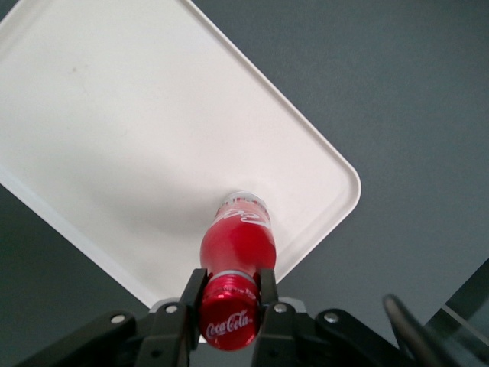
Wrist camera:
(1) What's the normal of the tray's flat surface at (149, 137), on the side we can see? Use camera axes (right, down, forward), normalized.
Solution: [0.03, 0.14, -0.99]
